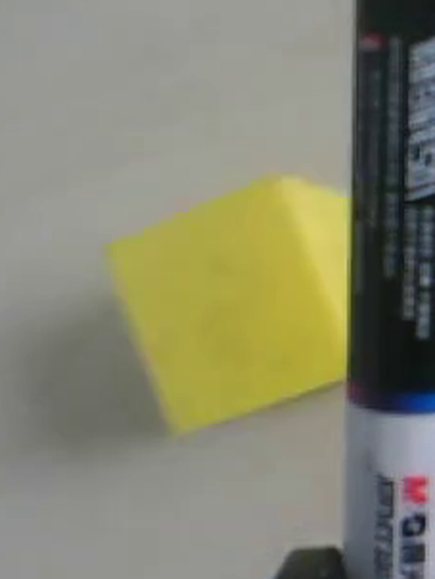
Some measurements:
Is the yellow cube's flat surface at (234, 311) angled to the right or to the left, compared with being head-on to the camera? left
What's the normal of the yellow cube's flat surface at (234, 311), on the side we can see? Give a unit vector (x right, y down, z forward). (-0.46, 0.00, -0.89)
